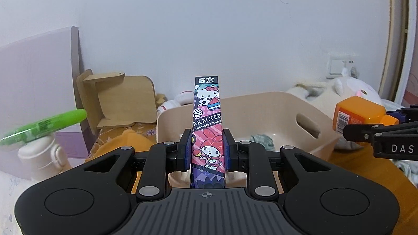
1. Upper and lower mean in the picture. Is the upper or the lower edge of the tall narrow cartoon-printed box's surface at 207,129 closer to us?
lower
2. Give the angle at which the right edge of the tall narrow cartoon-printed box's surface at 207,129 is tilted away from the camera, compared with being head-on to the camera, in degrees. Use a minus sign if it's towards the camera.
-4
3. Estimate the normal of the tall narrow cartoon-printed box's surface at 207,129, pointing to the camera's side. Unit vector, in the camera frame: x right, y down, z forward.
[-0.05, -0.64, -0.77]
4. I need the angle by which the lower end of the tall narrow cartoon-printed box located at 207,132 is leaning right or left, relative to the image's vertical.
2° right
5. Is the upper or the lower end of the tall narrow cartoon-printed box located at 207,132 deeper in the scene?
upper
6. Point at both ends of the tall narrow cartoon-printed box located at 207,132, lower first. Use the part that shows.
209,188 and 205,76
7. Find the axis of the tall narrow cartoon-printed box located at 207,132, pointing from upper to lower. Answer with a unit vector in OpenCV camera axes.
[0.04, 0.77, -0.64]
